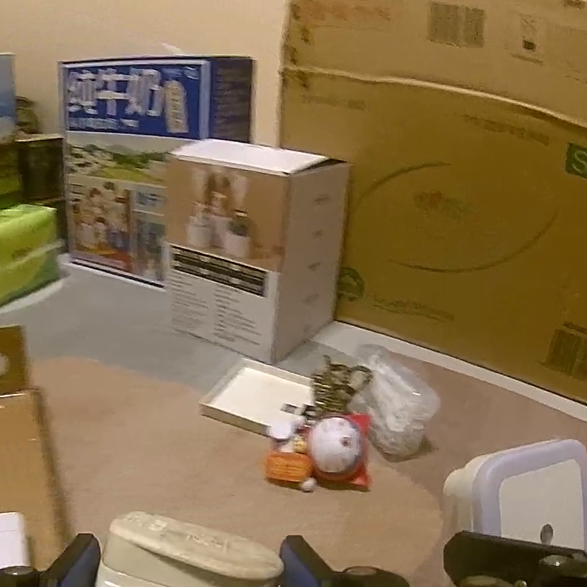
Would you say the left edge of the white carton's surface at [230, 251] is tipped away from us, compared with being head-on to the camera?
Yes
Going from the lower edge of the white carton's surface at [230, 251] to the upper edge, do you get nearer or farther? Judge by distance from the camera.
Nearer
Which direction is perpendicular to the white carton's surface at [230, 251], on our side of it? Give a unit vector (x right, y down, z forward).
x=-0.47, y=0.29, z=-0.83
